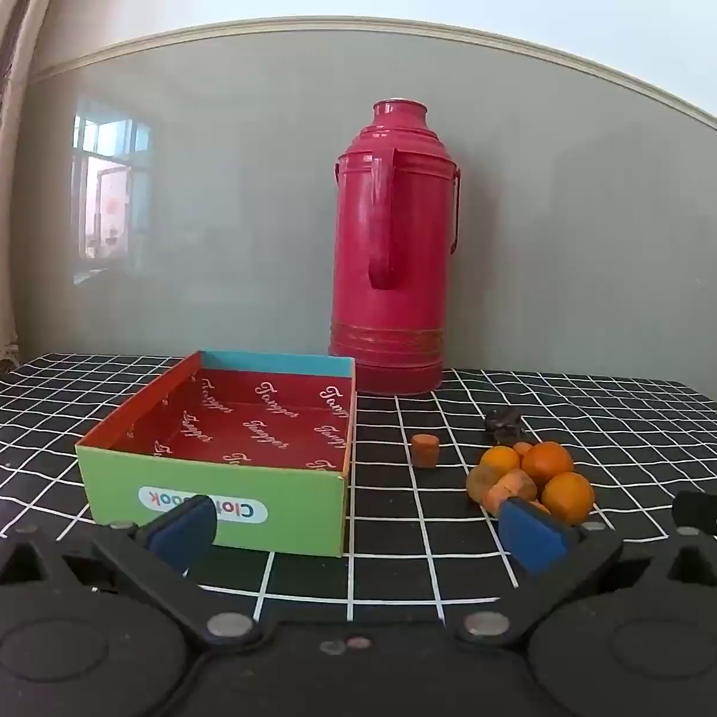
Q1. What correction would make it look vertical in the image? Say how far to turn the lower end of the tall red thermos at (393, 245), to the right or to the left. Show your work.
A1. Ends: lower (383, 394); upper (402, 99)
Result: turn it 4 degrees right

